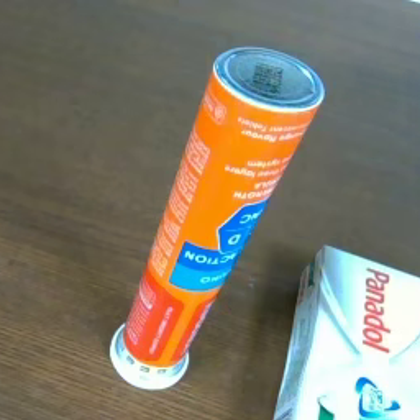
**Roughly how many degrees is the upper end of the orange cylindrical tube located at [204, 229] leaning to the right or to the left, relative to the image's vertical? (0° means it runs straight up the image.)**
to the right by 24°

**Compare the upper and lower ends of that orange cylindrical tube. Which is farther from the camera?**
the lower end

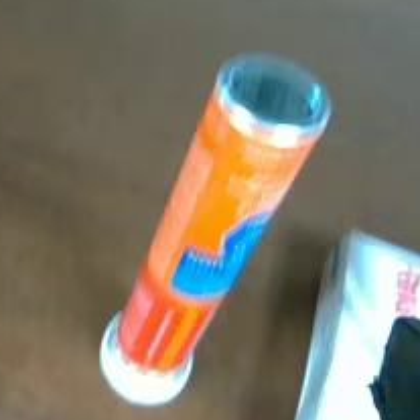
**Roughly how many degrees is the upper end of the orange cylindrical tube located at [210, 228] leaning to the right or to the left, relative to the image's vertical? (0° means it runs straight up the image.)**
to the right by 26°

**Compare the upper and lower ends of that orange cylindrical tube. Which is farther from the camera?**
the lower end

